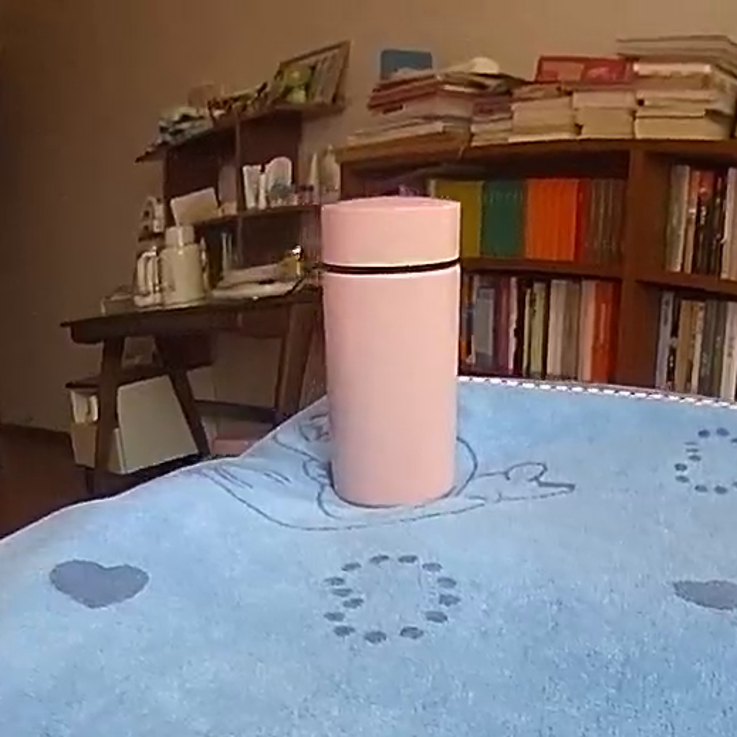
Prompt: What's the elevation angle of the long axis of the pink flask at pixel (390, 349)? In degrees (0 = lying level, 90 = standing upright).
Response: 83°

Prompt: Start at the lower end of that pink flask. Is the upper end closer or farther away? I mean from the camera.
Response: closer

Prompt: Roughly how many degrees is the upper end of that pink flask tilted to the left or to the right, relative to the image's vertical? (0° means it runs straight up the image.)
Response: left by 3°

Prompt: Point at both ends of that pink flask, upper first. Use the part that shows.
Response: (382, 197) and (400, 505)

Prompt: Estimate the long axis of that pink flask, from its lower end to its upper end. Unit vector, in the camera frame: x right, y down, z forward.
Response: (-0.08, -0.95, -0.29)

